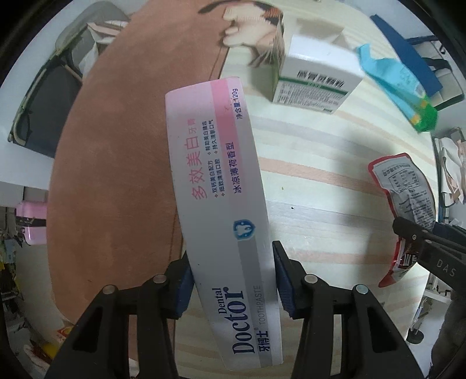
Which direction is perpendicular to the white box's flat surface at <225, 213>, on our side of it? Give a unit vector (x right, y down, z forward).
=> x=-0.05, y=-0.01, z=-1.00
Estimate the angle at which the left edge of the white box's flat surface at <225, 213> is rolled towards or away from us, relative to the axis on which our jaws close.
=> away from us by 4 deg
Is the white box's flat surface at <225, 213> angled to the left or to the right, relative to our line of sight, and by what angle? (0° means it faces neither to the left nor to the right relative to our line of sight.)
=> to the left by 5 deg
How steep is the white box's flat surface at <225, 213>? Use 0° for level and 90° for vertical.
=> 6 deg
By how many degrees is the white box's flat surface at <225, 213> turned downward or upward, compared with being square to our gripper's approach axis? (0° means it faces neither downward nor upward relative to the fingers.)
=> upward by 13 deg
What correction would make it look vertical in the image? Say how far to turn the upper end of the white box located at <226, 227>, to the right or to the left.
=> turn it to the right by 10 deg
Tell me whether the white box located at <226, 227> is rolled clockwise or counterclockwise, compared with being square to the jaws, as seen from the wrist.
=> counterclockwise
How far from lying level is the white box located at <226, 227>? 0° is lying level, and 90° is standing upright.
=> 6 deg
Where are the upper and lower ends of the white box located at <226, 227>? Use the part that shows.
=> <204, 81> and <254, 370>
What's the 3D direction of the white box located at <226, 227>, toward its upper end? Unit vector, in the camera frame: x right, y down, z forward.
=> x=-0.16, y=-0.99, z=0.01
